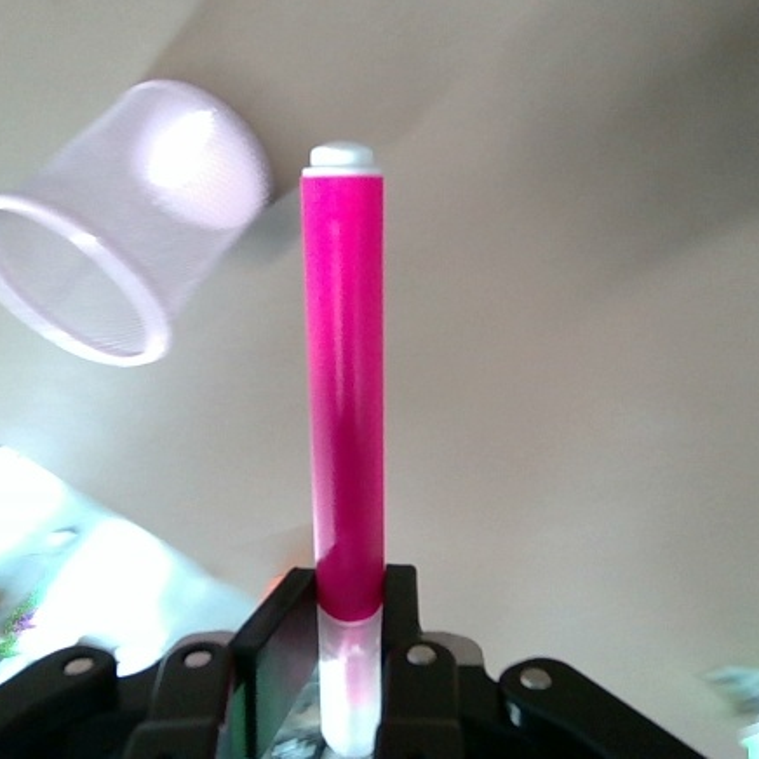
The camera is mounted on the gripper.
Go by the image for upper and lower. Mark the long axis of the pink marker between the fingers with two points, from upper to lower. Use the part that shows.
(339, 143) and (357, 758)
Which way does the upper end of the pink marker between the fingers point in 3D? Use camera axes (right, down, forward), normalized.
x=-0.01, y=-0.94, z=-0.34
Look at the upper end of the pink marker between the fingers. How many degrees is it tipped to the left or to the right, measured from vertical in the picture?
2 degrees left
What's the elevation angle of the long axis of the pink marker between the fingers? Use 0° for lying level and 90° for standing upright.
31 degrees
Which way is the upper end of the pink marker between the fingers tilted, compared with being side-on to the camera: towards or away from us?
towards
